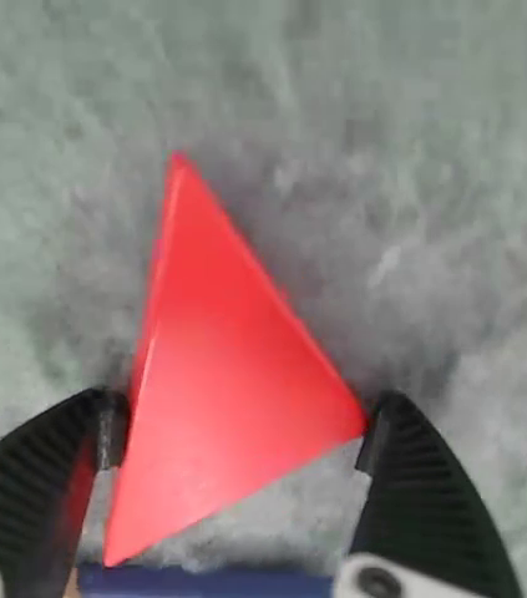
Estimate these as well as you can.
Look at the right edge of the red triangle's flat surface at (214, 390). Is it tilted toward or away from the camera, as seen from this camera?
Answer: away
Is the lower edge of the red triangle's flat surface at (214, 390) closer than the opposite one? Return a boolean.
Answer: false
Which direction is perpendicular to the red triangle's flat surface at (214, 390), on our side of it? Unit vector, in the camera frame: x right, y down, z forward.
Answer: (0.21, 0.46, -0.86)
